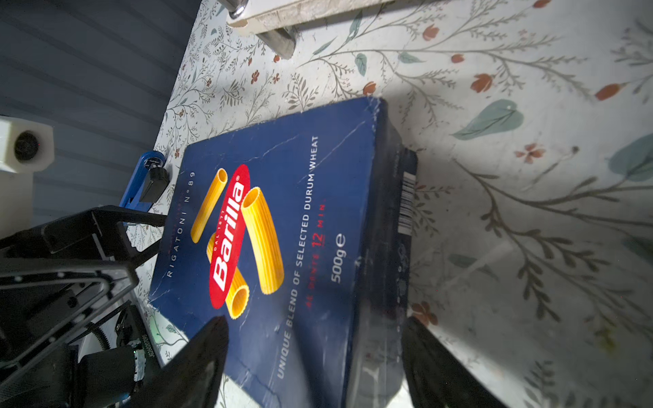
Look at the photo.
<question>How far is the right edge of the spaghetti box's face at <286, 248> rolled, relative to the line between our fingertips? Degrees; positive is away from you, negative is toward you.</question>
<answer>-38</answer>
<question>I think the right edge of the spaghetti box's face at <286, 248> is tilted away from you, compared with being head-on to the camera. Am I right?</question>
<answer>no</answer>
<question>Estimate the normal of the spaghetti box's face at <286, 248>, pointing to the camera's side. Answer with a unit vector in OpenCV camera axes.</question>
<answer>x=-0.57, y=-0.20, z=-0.80</answer>
